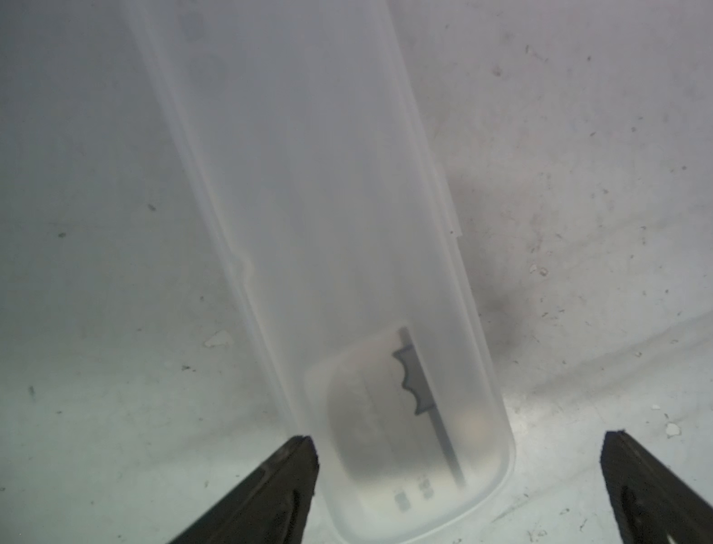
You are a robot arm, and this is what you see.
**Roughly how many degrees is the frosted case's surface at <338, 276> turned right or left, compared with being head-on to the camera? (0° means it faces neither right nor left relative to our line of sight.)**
left by 9°

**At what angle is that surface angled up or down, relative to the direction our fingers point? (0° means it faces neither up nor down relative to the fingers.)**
up by 22°

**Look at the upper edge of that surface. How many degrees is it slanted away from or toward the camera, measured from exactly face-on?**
toward by 6°

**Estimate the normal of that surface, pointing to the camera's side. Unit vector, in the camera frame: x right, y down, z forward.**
(-0.11, 0.08, -0.99)

